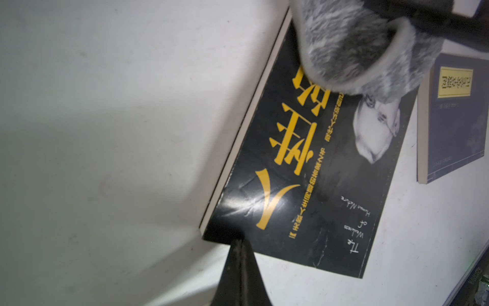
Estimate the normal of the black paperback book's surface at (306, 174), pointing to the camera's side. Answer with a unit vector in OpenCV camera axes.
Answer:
(0.41, 0.07, -0.91)
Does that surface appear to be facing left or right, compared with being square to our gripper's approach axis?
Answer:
right
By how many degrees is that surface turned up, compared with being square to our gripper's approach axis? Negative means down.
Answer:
23
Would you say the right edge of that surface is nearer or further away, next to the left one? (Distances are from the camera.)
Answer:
further away
